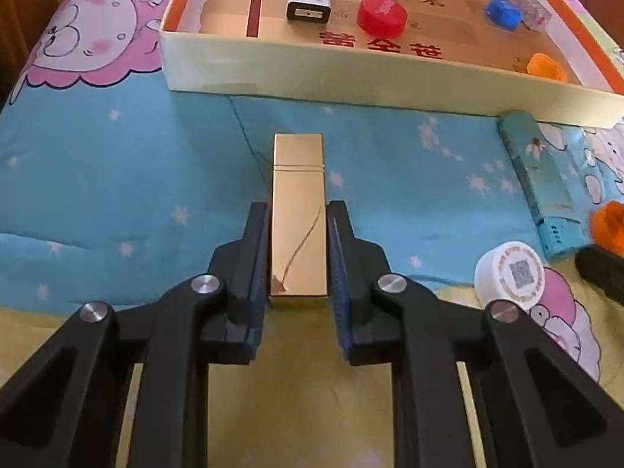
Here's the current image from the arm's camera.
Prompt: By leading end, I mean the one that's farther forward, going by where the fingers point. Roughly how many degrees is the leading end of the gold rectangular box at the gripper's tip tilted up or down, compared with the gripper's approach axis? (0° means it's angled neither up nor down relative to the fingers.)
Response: up by 36 deg

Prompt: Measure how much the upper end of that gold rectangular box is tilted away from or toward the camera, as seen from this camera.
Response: away from the camera by 24 deg

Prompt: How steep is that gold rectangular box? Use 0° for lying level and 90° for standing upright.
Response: 2 deg

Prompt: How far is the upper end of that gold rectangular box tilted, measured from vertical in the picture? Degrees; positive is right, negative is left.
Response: 1

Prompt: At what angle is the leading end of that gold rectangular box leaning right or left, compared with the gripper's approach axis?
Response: right by 1 deg

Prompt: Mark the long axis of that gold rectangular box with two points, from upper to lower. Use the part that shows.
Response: (299, 134) and (296, 305)

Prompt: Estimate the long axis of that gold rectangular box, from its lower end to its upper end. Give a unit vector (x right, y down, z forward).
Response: (0.00, -0.94, 0.35)

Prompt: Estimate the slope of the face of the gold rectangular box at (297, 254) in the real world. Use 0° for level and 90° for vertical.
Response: 8 deg

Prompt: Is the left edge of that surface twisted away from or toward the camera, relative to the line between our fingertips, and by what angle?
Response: away from the camera by 1 deg

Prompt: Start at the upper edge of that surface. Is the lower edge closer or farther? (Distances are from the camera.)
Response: closer

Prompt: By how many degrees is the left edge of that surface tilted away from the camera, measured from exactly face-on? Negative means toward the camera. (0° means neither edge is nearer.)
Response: 0

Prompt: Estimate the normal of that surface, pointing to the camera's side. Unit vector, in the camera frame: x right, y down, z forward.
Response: (0.03, -0.39, -0.92)

